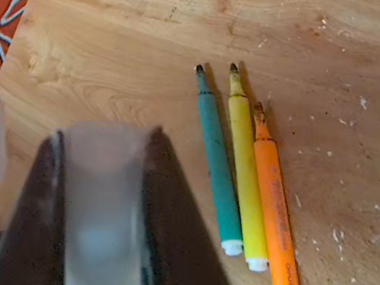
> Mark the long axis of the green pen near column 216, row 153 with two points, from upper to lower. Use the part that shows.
column 199, row 64 and column 235, row 255
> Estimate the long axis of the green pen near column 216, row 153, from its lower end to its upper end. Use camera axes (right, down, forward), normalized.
(-0.14, -0.92, 0.37)
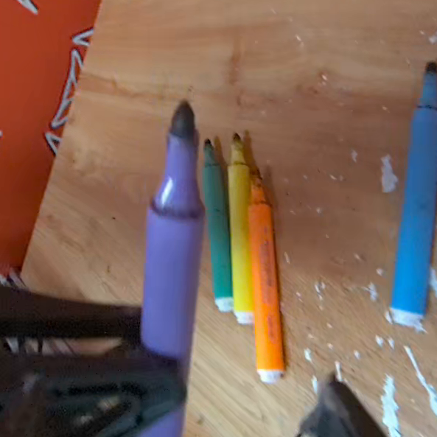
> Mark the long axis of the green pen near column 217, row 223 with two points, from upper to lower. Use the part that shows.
column 209, row 139 and column 226, row 312
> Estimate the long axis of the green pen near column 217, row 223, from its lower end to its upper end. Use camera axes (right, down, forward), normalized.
(-0.09, -0.91, 0.41)
